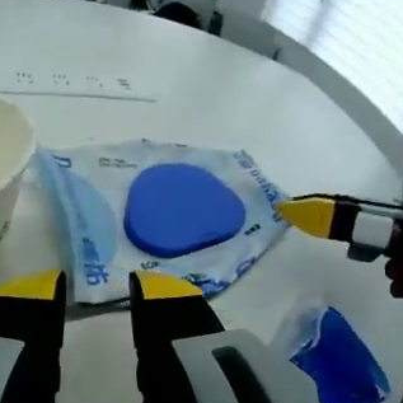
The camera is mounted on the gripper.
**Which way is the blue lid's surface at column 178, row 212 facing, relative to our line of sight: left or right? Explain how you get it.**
Normal (right, down, forward): (0.49, -0.60, -0.63)
Result: right

